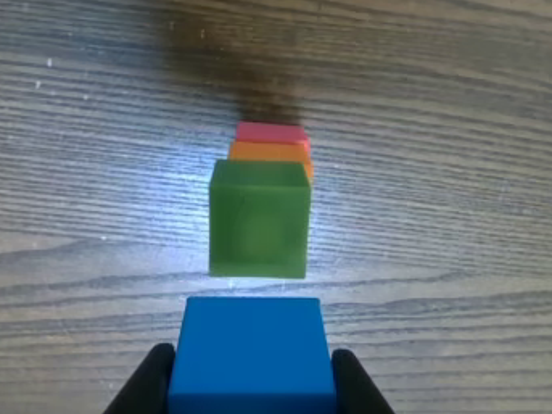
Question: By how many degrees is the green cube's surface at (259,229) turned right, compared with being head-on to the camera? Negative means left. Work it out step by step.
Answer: Normal (right, down, forward): x=0.01, y=0.33, z=-0.94
Result: -1

